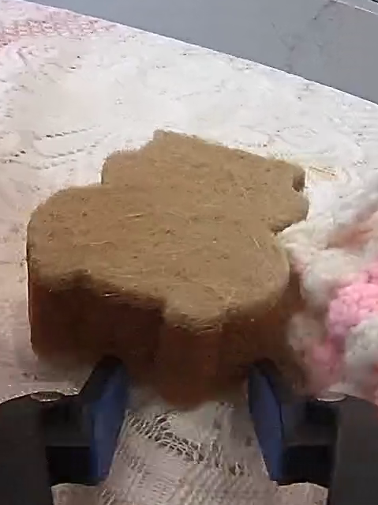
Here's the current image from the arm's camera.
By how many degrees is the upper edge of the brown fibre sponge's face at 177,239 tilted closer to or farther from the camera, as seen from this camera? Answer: Farther by 53 degrees
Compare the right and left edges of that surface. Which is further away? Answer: Right
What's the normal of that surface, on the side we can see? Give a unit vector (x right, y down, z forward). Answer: (0.12, -0.78, -0.62)
